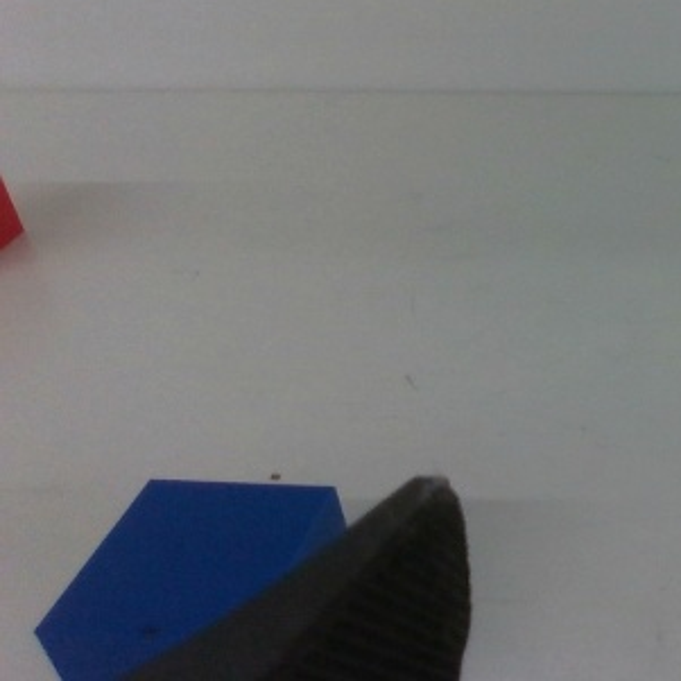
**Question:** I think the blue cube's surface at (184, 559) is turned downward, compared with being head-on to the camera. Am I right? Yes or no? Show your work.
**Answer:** Normal (right, down, forward): [-0.21, -0.81, -0.55]
Result: No.

